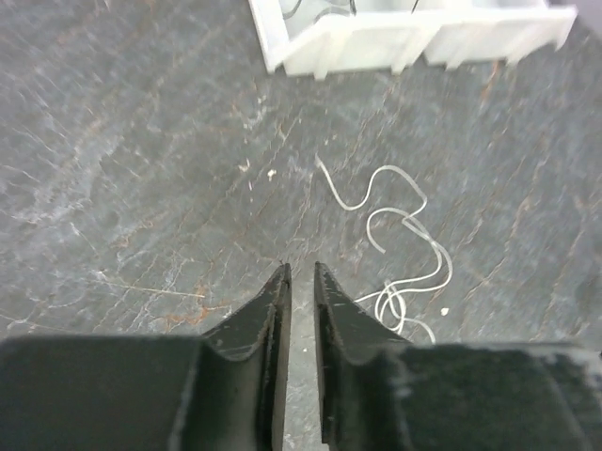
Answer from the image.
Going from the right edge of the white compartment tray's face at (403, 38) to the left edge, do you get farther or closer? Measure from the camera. Closer.
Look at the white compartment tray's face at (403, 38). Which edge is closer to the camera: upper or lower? The upper edge.
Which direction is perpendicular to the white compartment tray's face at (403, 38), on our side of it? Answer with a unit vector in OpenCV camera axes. (0.23, 0.97, -0.08)
